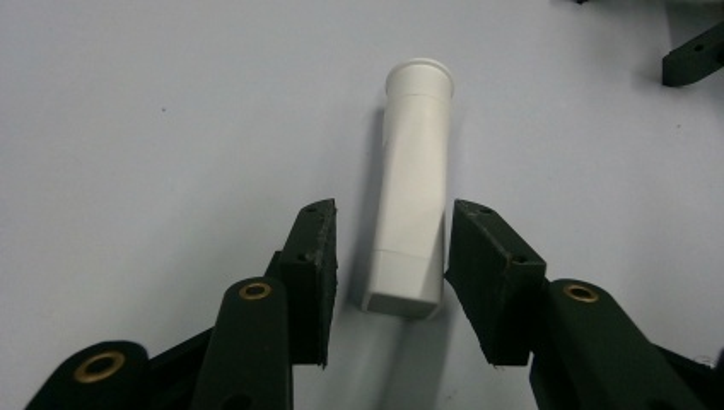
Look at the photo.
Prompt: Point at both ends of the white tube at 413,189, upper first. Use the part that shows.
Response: 421,58 and 405,316

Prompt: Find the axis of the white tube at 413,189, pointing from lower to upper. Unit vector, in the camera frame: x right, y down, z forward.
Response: (0.12, -0.85, 0.51)

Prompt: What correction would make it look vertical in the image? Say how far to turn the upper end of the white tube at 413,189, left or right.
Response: turn it left by 4 deg

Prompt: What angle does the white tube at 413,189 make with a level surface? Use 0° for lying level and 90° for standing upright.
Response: 2 deg

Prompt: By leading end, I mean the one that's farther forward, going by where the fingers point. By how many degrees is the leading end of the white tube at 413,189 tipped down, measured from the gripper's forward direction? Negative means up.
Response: -42

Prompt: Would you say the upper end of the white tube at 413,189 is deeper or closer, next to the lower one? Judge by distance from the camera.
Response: deeper

